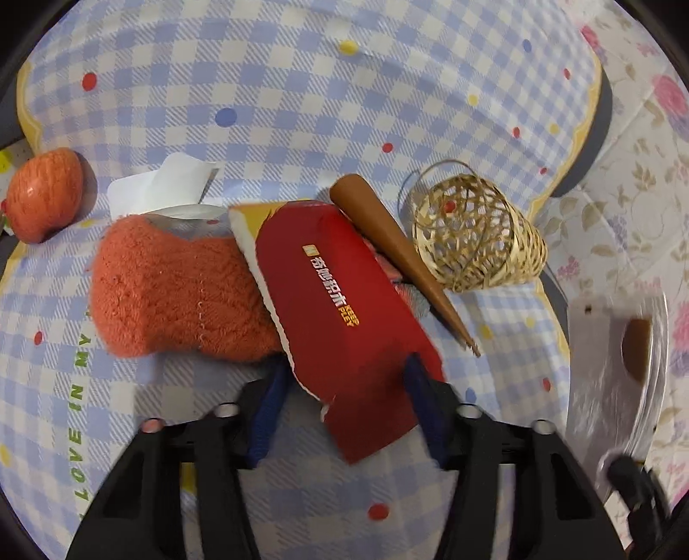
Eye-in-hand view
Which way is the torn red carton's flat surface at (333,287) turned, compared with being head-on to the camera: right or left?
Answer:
Right
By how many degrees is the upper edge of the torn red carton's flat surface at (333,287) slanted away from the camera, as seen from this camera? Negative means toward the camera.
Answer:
38
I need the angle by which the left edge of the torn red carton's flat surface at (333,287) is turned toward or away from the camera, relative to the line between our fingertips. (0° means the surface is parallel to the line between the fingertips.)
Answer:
19 degrees toward the camera
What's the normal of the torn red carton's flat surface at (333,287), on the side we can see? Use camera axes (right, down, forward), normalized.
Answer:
x=0.34, y=-0.61, z=-0.72
